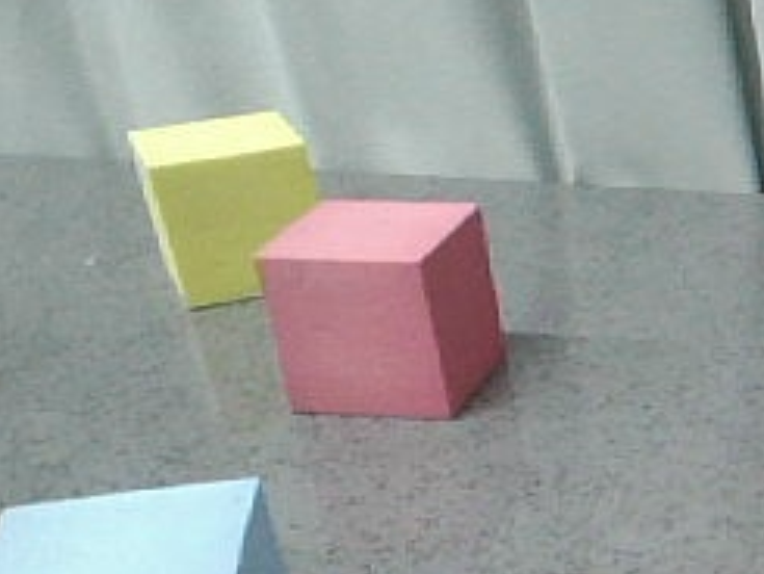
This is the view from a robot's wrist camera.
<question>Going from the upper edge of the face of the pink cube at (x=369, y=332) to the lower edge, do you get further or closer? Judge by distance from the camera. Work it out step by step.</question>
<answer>Normal (right, down, forward): [-0.37, 0.39, -0.84]
Result: further</answer>
